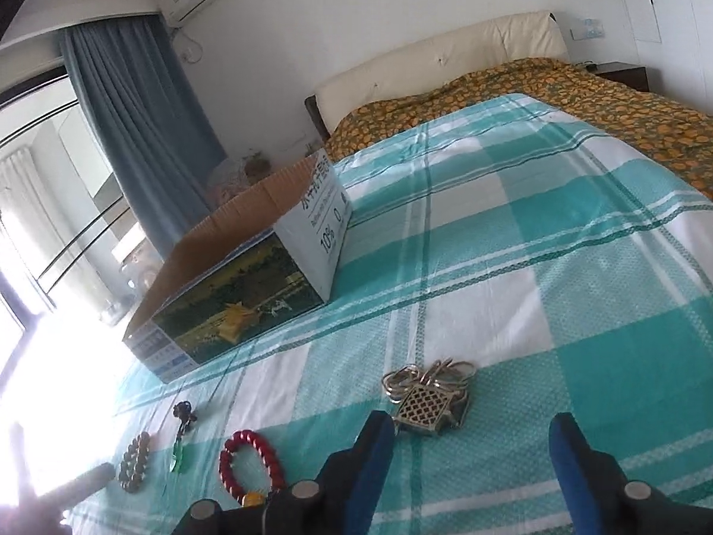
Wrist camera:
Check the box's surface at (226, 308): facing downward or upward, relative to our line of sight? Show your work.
Normal (right, down, forward): [-0.06, 0.56, -0.83]
Result: downward
